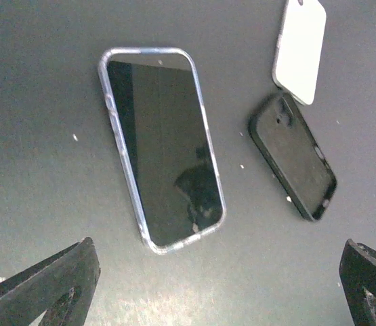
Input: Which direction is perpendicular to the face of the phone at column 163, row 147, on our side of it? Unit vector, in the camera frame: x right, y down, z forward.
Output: (0.52, -0.05, -0.85)
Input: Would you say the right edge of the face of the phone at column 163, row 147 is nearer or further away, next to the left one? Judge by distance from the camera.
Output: Further away
